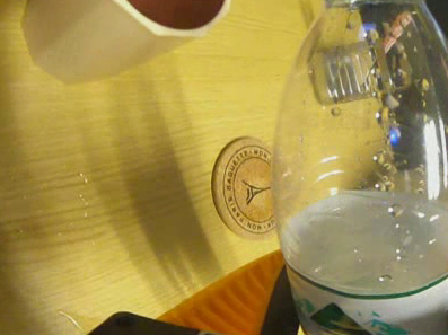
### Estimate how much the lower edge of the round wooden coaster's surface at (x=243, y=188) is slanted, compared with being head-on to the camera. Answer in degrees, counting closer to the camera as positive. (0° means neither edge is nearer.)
8

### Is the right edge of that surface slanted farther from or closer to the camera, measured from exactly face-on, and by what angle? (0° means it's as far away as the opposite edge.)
40 deg farther from the camera.

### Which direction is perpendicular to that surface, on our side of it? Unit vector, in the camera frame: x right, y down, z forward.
x=0.60, y=-0.15, z=-0.78

